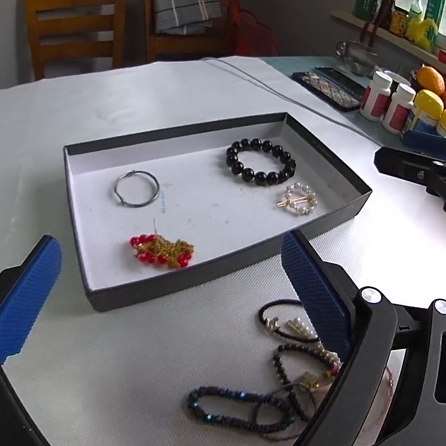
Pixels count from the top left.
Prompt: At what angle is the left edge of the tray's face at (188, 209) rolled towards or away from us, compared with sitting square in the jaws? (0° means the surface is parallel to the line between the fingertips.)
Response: towards us by 2°

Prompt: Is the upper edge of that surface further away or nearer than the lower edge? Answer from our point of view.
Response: further away

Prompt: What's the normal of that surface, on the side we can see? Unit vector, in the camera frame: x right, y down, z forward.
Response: x=0.18, y=-0.62, z=-0.76

